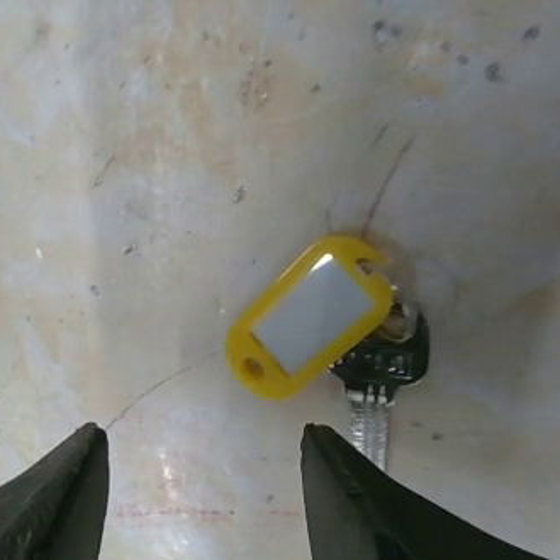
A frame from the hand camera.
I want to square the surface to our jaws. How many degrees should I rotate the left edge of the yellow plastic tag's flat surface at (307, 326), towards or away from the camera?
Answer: turn it 28 deg towards the camera
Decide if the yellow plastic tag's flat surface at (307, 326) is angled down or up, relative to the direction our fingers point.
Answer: up
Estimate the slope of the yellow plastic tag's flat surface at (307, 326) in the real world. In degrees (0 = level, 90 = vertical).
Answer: 4 deg
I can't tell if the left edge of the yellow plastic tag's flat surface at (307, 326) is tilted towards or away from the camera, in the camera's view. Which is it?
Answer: away from the camera
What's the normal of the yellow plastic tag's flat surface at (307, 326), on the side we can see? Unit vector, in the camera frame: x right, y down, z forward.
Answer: [-0.39, 0.30, -0.87]
